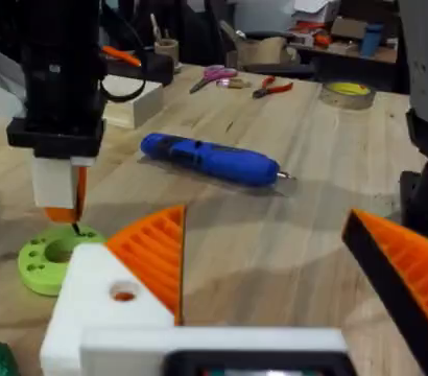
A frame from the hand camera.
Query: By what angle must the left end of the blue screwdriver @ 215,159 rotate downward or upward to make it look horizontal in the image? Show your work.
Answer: Ends: left 141,141; right 292,178
Result: turn it downward by 14°
